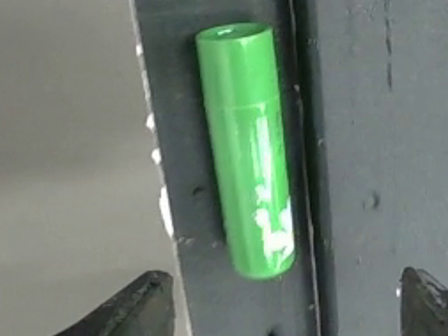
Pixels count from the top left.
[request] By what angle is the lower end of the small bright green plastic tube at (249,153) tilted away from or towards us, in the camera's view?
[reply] away from us by 23°
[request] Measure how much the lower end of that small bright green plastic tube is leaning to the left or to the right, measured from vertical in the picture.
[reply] to the right by 9°
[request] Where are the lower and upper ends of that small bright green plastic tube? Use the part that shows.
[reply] (269,280) and (230,24)
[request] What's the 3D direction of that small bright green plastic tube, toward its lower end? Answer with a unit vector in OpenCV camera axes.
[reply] (0.15, 0.91, 0.40)
